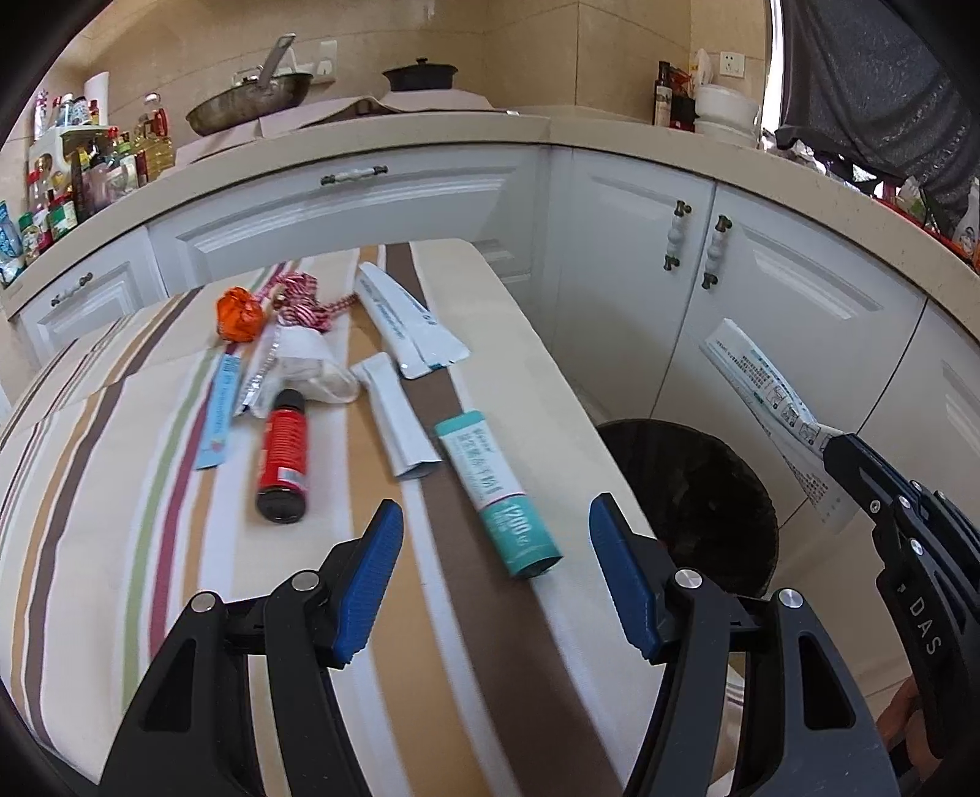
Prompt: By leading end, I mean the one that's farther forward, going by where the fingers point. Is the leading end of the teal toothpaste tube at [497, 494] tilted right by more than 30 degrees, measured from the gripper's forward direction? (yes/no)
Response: No

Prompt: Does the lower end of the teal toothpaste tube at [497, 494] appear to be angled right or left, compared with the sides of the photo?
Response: Right

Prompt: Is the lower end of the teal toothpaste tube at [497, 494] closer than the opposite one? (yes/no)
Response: Yes

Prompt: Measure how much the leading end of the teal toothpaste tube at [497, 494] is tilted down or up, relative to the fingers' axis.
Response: 21 degrees up

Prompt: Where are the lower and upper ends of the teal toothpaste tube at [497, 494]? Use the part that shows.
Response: [538, 574] and [458, 413]

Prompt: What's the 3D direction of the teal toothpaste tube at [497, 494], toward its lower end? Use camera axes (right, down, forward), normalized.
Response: (0.33, 0.53, -0.78)

